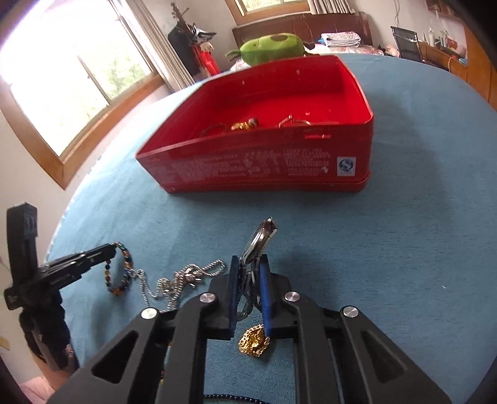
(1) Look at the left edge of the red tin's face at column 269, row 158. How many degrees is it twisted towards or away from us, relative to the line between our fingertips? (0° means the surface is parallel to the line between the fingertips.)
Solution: away from us by 16°
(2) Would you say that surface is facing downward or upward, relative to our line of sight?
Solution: downward
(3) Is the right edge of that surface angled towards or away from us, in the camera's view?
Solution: towards us
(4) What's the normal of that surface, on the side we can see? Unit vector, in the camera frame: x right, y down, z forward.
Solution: x=-0.27, y=0.79, z=-0.55
